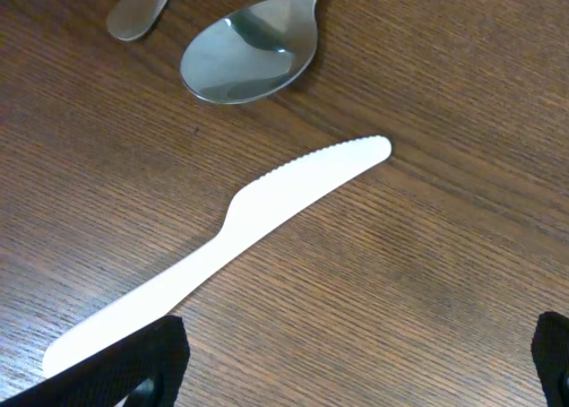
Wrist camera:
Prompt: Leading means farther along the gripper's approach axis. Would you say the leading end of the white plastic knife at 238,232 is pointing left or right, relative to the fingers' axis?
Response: right

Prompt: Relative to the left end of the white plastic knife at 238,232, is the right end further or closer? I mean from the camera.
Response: closer

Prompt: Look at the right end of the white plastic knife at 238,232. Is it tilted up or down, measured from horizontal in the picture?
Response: up

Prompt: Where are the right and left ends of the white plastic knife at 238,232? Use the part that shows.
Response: 379,127 and 45,376

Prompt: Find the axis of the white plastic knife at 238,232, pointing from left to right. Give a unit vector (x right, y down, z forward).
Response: x=0.79, y=-0.60, z=-0.15

